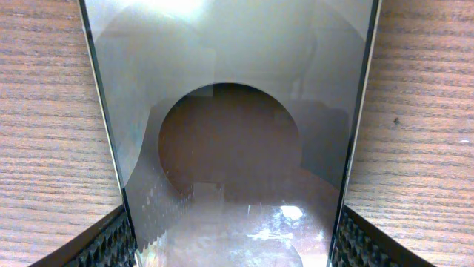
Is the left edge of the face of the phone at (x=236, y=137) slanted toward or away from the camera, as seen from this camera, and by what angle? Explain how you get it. Normal (right, down, forward): (-0.03, 0.38, -0.93)
Result: Away from the camera by 2°.
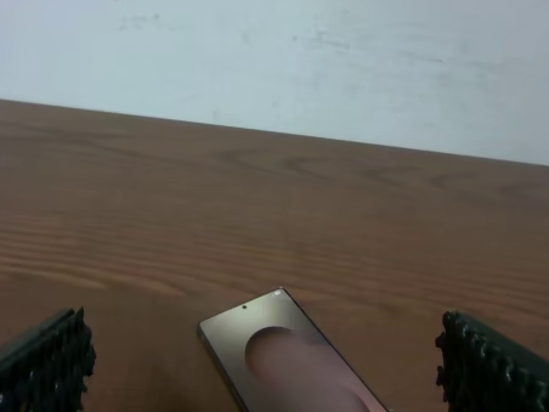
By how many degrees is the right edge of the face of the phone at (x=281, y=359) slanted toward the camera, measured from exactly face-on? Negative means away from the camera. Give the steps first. Normal (right, down, forward): (0.09, -0.80, -0.59)
Result: -7
